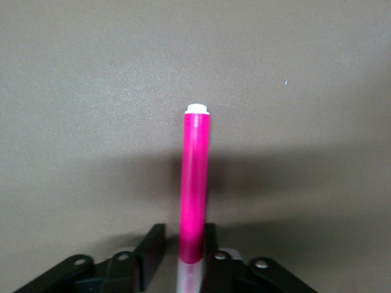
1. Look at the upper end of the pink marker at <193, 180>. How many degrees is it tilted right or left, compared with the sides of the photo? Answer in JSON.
{"direction": "right", "degrees": 2}
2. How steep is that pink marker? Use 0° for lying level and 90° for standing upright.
2 degrees
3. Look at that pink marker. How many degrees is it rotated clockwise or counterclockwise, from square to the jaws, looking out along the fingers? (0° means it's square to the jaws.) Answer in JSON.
{"direction": "clockwise", "degrees": 3}
